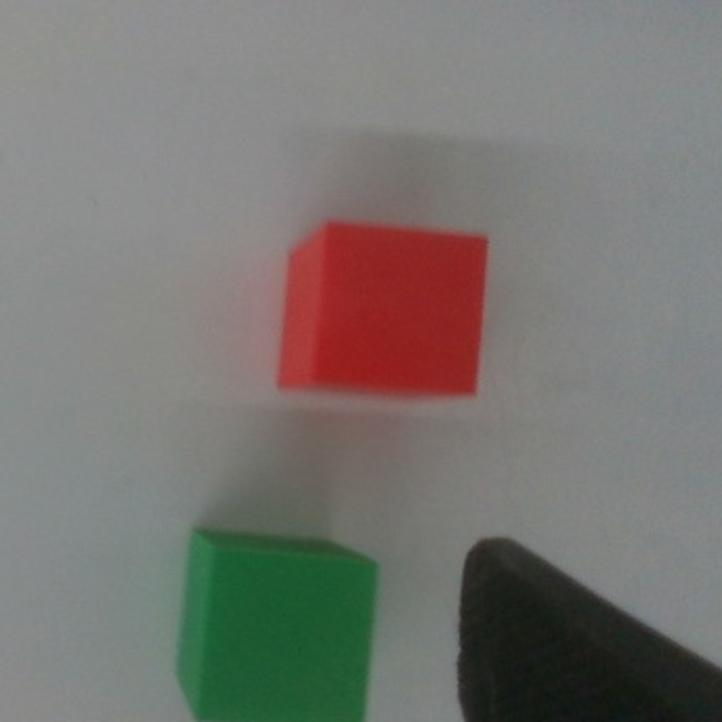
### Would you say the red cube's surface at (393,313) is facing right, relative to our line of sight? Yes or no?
Yes.

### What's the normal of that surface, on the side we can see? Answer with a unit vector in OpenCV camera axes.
(0.24, -0.09, -0.97)

